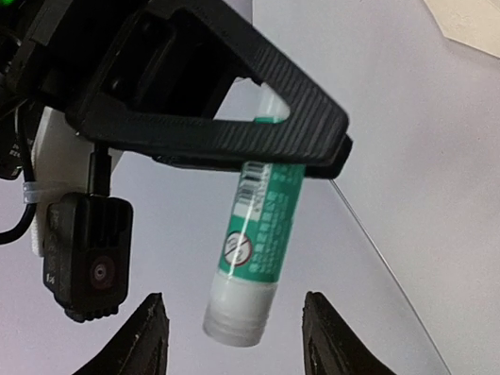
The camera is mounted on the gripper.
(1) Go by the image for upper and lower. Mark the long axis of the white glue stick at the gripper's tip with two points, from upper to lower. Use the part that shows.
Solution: (273, 159) and (231, 345)
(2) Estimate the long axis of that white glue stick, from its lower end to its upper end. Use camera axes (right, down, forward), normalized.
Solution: x=0.21, y=-0.98, z=0.01
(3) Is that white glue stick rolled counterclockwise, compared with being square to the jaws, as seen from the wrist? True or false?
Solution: False.
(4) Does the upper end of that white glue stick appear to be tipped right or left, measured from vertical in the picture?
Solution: Right.
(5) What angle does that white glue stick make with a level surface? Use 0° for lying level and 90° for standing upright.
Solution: 32°.
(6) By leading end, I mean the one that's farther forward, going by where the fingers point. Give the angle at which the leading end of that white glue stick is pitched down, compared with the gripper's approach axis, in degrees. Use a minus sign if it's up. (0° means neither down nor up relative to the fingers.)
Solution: -57
